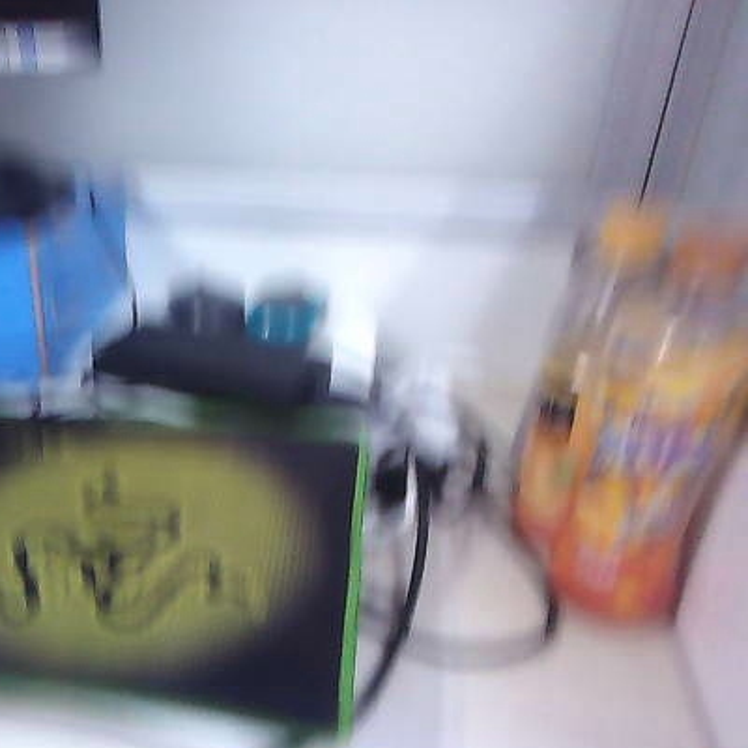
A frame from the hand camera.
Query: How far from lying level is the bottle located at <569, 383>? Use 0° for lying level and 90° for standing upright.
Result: 83 degrees
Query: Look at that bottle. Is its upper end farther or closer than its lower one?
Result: Closer
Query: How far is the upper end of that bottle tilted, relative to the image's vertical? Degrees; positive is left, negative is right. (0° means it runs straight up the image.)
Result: -17
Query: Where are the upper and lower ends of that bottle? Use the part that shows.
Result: <623, 203> and <519, 550>
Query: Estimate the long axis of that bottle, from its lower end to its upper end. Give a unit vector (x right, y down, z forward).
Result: [0.16, -0.92, -0.35]
